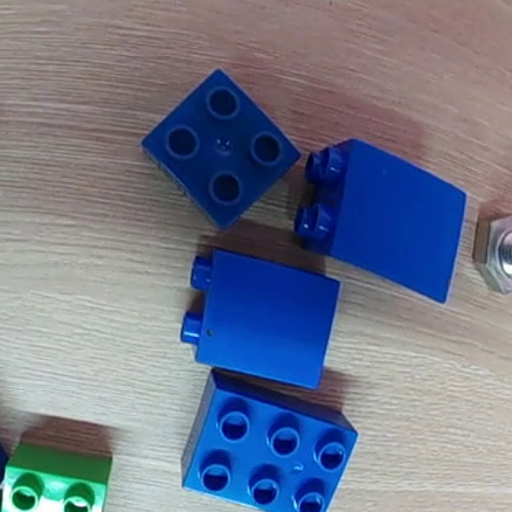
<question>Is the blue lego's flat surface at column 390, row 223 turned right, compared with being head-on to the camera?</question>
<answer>yes</answer>
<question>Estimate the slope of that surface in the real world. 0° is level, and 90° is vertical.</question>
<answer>1 degree</answer>
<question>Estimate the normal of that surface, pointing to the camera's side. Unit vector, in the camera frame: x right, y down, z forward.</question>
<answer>(0.15, 0.07, -0.99)</answer>
